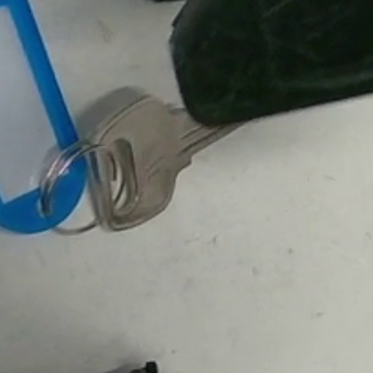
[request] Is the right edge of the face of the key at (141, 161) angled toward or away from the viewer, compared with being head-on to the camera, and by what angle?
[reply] away by 37°
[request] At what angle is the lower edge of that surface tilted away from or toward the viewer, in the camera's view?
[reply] away by 3°
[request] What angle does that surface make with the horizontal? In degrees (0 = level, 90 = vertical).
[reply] 3°
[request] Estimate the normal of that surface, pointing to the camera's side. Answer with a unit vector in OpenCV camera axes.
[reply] x=0.65, y=0.07, z=-0.76
